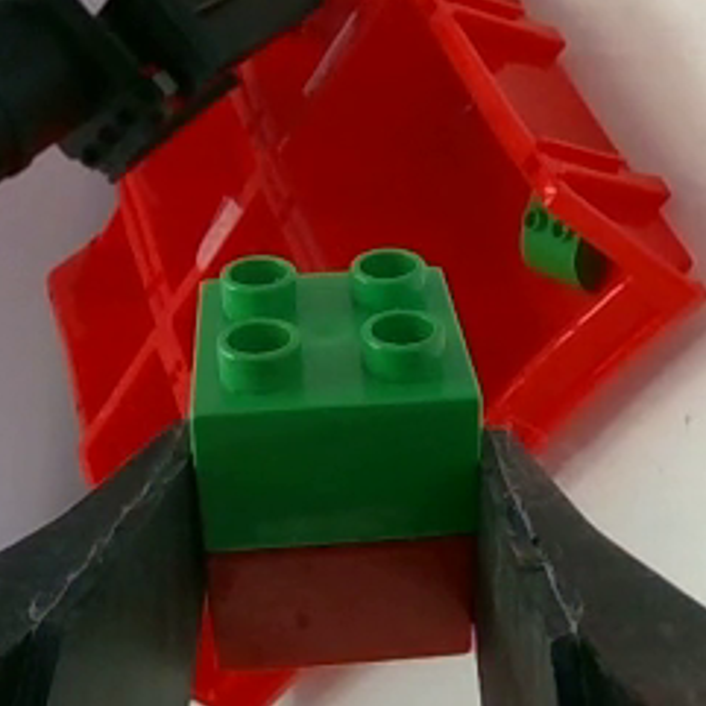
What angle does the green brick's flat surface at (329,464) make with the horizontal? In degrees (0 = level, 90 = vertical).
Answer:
62°.
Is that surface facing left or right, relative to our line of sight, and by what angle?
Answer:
2° right.
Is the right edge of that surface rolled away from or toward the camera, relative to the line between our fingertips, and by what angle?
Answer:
4° away.
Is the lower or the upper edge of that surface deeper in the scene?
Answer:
Lower.
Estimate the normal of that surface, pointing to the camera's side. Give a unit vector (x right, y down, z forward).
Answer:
x=0.04, y=0.43, z=-0.90
